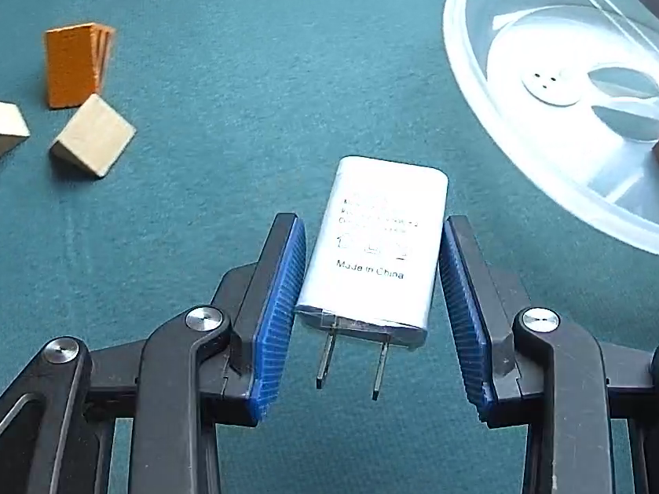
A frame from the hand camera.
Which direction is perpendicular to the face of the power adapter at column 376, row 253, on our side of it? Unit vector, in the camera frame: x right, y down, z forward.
x=-0.01, y=-0.44, z=-0.90
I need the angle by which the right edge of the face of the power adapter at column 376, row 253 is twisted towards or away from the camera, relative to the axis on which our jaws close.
2 degrees away from the camera.
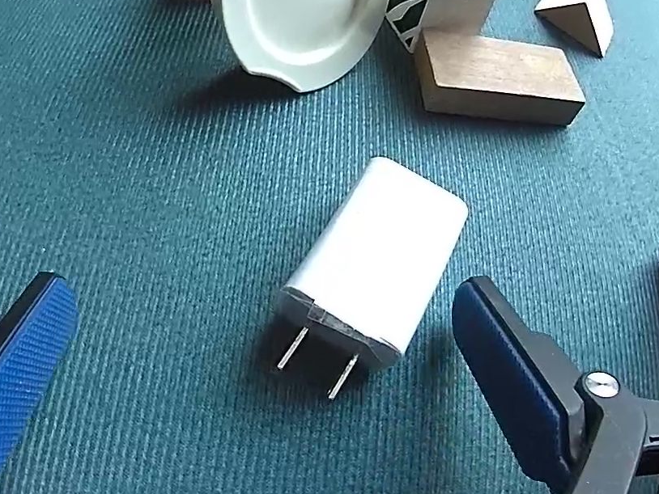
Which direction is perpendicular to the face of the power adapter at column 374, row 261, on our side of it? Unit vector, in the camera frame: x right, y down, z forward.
x=0.20, y=-0.41, z=-0.89
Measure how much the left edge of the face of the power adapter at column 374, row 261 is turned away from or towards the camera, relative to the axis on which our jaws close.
4 degrees towards the camera.
